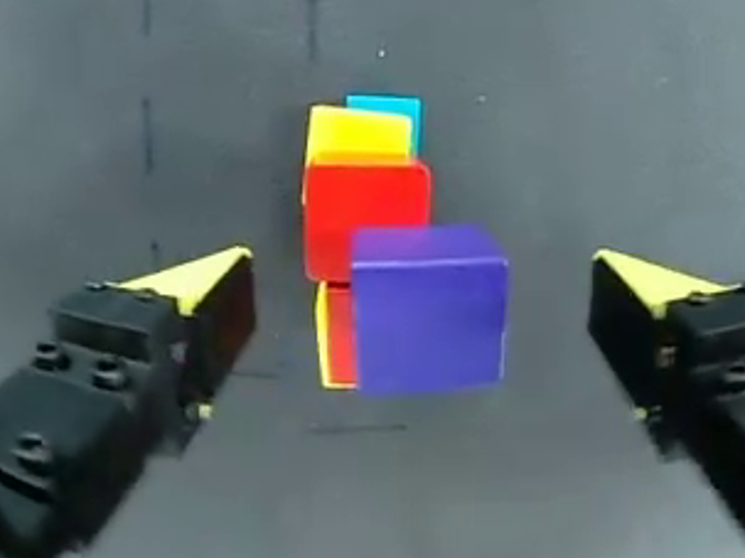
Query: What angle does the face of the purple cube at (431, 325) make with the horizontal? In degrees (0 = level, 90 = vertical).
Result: 4°.
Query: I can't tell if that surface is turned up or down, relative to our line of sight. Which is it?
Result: Down.
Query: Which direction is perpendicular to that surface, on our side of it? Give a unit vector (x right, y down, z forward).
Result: [0.02, 0.39, -0.92]
